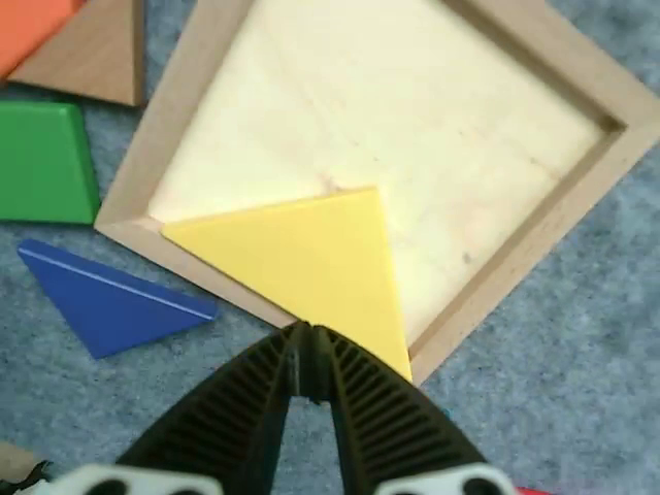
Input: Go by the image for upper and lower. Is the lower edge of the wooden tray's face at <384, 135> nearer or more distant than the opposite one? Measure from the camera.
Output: More distant
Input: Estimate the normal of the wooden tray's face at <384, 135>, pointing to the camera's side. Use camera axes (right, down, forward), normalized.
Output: x=-0.02, y=0.42, z=-0.91
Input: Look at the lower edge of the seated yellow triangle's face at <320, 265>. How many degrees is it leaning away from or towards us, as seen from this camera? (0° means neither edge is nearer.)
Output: 27 deg away
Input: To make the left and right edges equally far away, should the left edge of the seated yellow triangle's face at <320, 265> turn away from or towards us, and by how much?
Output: Turn it 3 deg towards us
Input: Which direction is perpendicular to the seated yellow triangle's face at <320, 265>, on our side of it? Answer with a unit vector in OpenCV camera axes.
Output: x=-0.03, y=0.43, z=-0.90
